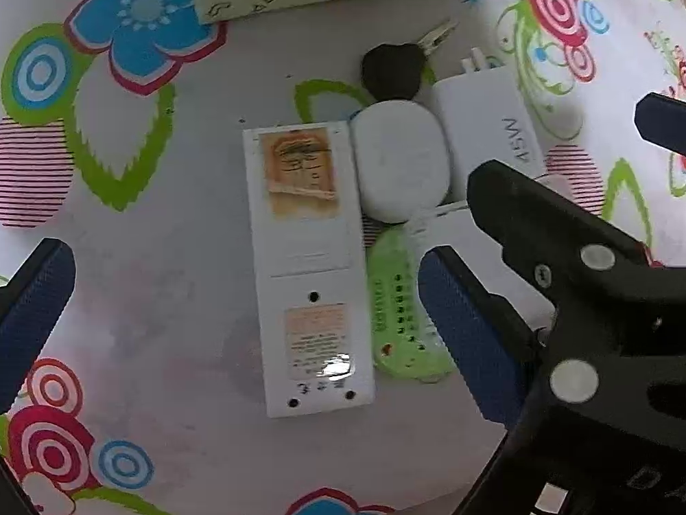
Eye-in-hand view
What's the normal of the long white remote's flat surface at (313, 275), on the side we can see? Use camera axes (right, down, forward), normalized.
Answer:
(0.22, 0.02, -0.98)
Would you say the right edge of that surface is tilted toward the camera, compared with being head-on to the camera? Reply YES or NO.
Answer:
NO
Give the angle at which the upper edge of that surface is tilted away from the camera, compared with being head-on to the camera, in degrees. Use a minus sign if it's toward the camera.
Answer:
-3
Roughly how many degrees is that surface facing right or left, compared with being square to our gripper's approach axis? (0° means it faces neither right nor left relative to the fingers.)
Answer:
Left by 2°.
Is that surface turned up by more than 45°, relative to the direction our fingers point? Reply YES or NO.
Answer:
NO
